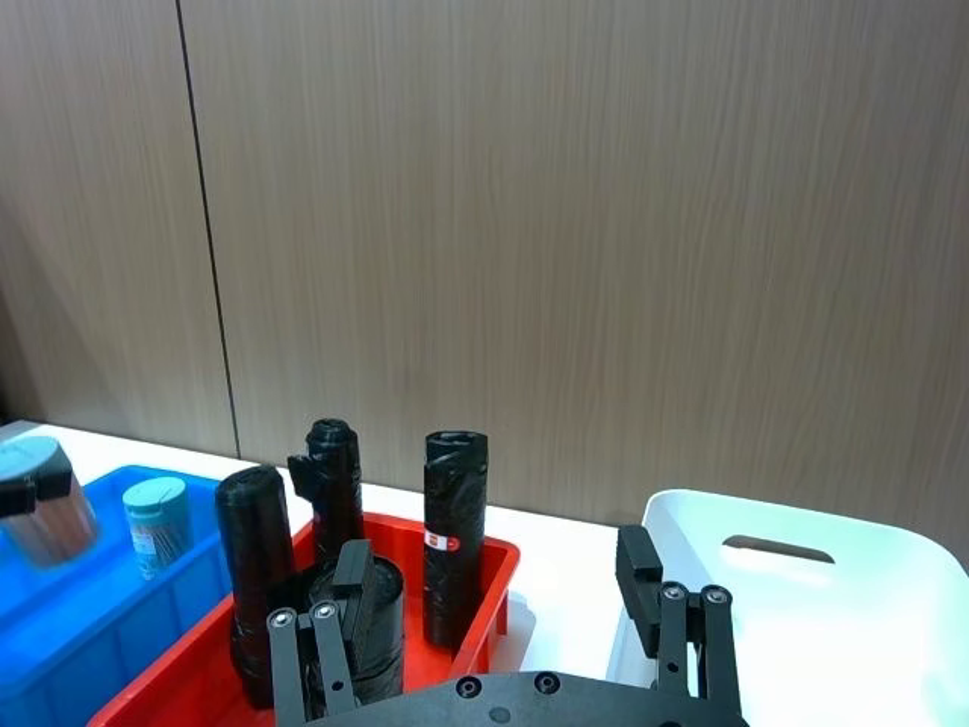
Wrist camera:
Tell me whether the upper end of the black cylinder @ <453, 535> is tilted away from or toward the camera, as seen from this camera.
Toward.
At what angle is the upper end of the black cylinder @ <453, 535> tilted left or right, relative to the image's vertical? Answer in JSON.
{"direction": "right", "degrees": 2}
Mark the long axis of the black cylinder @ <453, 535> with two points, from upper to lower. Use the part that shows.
<456, 431> and <448, 648>
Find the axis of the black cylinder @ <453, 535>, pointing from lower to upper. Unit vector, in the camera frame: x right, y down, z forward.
[0.05, -0.98, -0.18]
